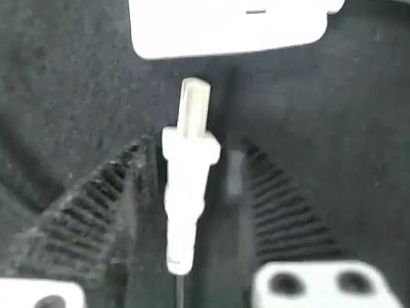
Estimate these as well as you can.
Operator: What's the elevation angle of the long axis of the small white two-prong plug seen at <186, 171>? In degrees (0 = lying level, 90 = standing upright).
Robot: 4°.
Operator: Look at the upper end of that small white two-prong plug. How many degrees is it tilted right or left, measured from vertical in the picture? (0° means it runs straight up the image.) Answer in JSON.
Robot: {"direction": "right", "degrees": 5}
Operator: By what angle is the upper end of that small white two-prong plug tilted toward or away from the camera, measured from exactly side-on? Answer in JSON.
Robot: {"direction": "toward", "degrees": 24}
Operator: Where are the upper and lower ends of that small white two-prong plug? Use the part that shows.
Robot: <194, 77> and <178, 275>
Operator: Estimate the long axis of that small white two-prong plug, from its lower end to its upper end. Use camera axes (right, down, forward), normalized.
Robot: x=0.09, y=-0.94, z=-0.34
